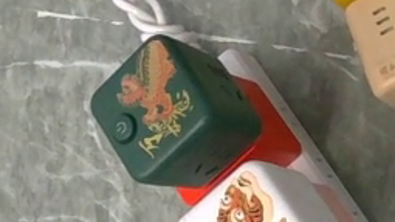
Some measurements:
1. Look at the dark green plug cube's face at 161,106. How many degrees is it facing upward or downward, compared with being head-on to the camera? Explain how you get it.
Normal (right, down, forward): x=-0.51, y=-0.14, z=-0.85
Result: 10 degrees upward
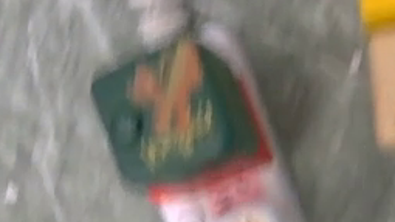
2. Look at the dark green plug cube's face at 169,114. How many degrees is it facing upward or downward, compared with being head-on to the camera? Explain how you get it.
Normal (right, down, forward): x=-0.28, y=-0.10, z=-0.95
Result: 6 degrees upward
